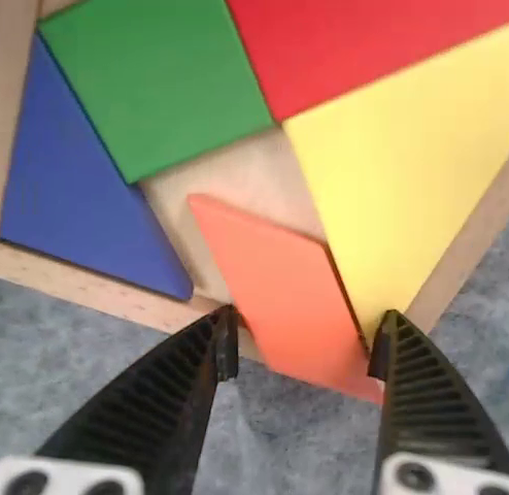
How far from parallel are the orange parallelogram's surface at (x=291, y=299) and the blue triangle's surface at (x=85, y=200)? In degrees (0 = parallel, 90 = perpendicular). 2°
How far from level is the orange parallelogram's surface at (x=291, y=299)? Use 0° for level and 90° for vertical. 2°
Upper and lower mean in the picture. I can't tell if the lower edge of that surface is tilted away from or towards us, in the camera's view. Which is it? away
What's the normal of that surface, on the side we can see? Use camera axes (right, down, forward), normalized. (-0.04, 0.43, -0.90)
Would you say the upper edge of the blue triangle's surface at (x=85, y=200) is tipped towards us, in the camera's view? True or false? true
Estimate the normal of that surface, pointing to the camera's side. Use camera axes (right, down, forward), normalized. (-0.05, 0.40, -0.92)
